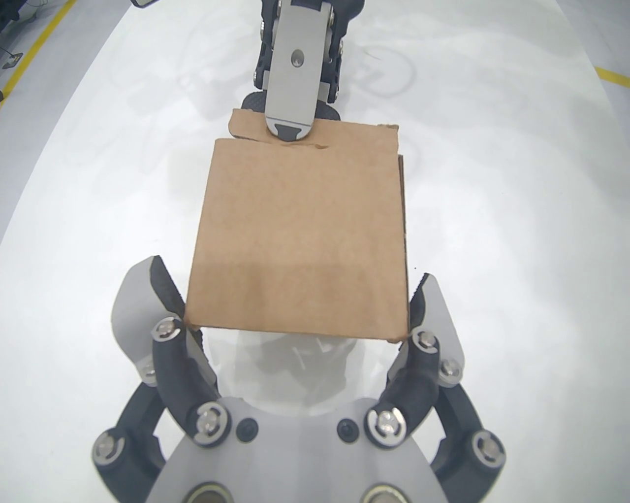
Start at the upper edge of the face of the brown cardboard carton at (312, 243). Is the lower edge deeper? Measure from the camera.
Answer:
No
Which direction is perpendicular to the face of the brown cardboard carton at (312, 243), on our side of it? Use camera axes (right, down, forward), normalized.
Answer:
x=0.12, y=-0.31, z=-0.94
